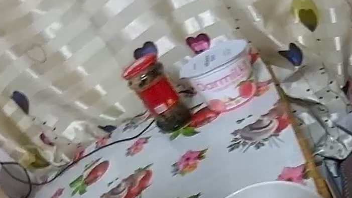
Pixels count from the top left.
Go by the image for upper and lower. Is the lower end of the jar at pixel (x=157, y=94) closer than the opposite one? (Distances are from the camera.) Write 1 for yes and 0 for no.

0

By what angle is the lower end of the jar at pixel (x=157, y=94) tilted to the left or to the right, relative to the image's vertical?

Right by 35 degrees

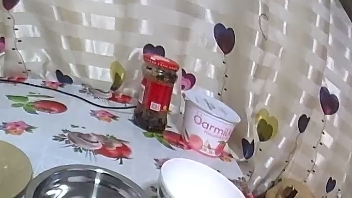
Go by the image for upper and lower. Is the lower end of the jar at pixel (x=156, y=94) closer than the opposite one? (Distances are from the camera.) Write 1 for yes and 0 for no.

0

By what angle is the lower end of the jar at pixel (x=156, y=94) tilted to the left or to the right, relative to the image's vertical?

Left by 11 degrees

